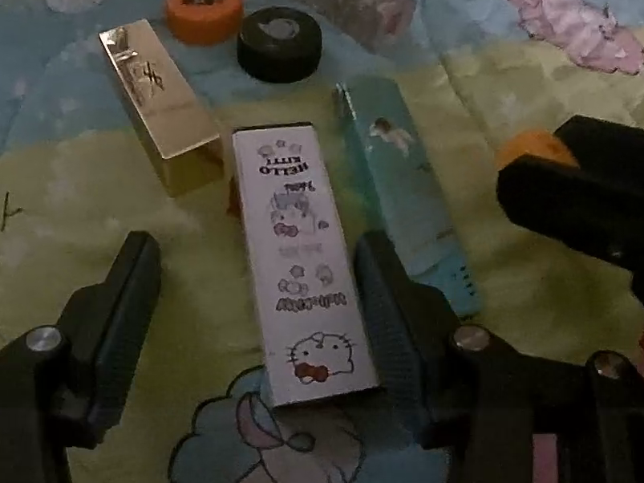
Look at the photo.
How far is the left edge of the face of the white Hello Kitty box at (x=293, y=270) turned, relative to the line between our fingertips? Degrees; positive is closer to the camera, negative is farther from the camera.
0
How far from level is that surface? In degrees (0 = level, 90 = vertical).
1°
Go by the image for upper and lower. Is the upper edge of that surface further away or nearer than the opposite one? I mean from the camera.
further away
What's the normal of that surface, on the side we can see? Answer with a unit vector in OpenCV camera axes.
[0.12, -0.43, -0.89]
